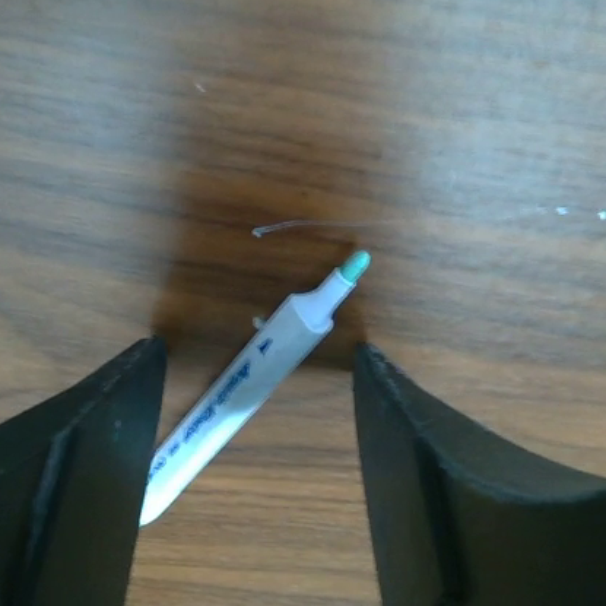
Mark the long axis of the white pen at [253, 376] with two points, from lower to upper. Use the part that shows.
[130, 515] and [365, 251]
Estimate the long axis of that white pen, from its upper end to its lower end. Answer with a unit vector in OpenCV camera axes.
[-0.61, 0.70, 0.38]
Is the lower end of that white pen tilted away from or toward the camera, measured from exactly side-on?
away
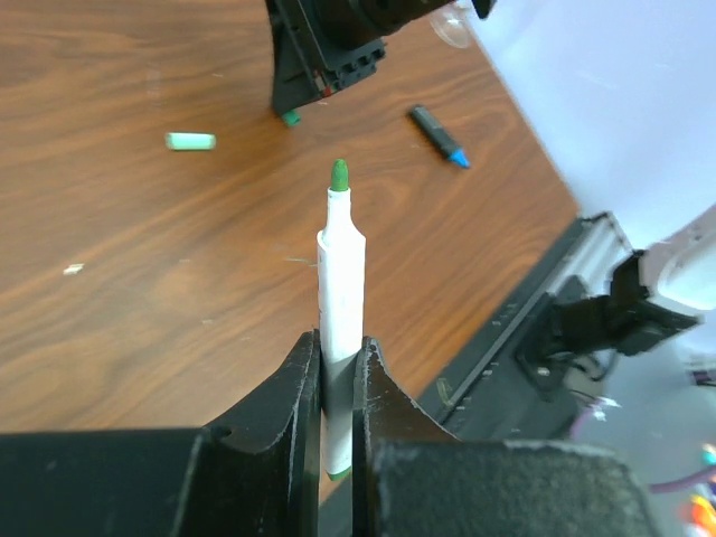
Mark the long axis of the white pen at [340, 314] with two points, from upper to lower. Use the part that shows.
[342, 160] and [337, 478]
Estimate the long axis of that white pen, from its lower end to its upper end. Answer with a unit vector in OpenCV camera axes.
[0.03, -0.91, -0.42]
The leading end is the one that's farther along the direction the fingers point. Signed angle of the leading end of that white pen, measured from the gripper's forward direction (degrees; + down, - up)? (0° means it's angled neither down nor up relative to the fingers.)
-67
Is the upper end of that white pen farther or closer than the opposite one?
closer
